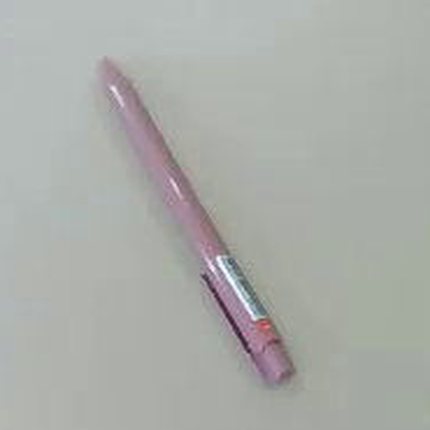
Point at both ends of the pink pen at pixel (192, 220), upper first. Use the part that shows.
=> (104, 58) and (285, 379)
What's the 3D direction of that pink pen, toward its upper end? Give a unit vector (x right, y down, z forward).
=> (-0.44, -0.75, 0.49)
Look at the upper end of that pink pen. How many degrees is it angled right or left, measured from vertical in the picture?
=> 29° left
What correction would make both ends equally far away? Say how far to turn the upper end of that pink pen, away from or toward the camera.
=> turn it 32° toward the camera
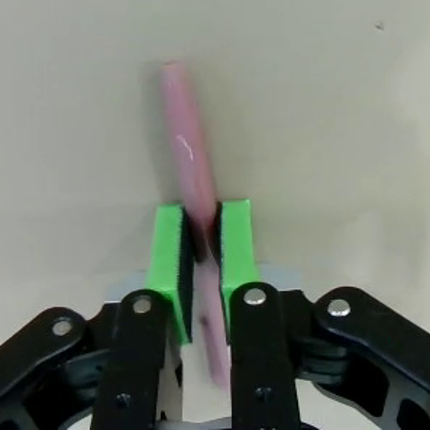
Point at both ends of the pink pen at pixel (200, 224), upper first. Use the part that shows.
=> (179, 61) and (222, 386)
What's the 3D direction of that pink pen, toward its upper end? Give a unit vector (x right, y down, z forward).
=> (-0.09, -0.81, -0.58)
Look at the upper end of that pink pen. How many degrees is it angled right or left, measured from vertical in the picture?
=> 8° left
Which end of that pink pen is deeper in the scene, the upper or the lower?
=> the lower end
